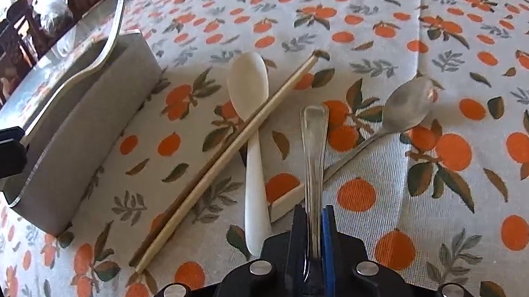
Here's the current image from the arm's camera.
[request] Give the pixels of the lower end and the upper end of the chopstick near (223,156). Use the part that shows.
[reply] (133,268) and (324,50)
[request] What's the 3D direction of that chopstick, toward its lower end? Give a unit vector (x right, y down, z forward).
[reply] x=-0.64, y=0.74, z=-0.24
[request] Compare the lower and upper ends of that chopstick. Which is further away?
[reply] The upper end.
